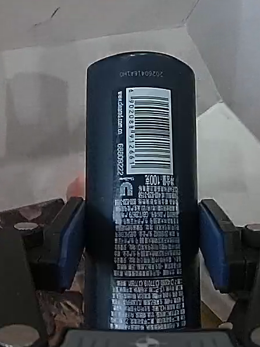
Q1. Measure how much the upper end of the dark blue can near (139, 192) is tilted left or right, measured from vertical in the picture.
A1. Left by 1 degree.

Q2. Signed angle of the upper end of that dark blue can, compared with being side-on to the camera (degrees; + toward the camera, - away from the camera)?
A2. -7

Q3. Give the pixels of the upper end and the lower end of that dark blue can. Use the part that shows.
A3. (136, 51) and (142, 332)

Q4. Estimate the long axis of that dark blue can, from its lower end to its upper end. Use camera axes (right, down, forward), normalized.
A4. (-0.02, -0.99, 0.15)

